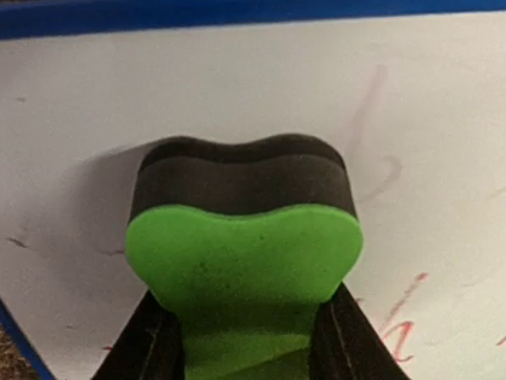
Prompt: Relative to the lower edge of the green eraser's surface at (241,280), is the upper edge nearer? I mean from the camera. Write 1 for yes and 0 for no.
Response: 1

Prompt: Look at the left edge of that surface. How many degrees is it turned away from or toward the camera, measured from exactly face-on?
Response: 2° toward

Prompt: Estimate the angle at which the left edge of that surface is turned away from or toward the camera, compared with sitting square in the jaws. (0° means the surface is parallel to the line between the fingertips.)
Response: 1° toward

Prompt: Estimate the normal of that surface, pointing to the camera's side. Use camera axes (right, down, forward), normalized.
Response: x=0.05, y=0.58, z=-0.82

